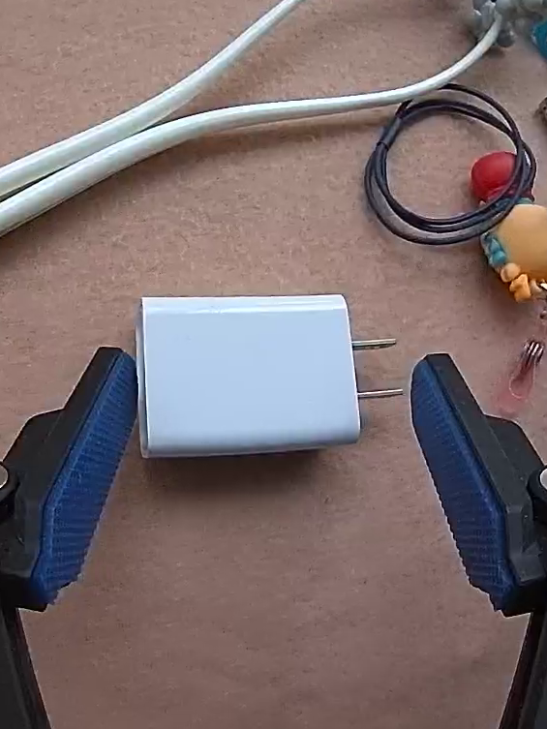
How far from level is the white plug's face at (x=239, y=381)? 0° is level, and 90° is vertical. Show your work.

Normal (right, down, forward): [0.26, -0.13, -0.96]
Up: [0.28, -0.13, -0.95]
Result: 1°

